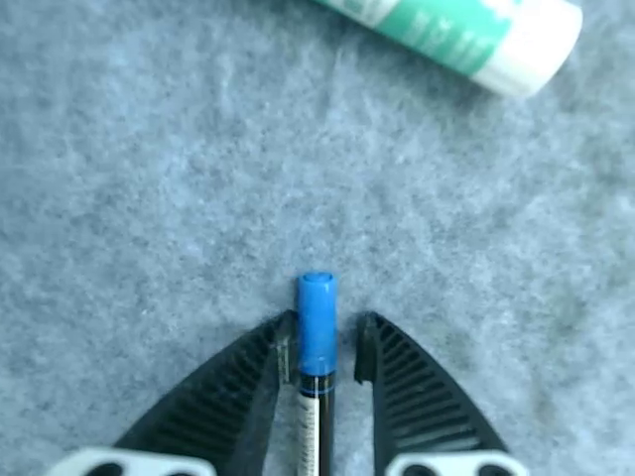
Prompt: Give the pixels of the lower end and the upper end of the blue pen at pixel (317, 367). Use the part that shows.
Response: (317, 475) and (316, 273)

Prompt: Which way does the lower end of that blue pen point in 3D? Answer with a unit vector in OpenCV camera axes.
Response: (0.00, 0.98, 0.18)

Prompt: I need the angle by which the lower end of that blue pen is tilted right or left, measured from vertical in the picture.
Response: 0 degrees

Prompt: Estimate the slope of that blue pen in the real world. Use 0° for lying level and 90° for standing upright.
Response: 9 degrees

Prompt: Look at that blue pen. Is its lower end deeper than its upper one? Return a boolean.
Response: true

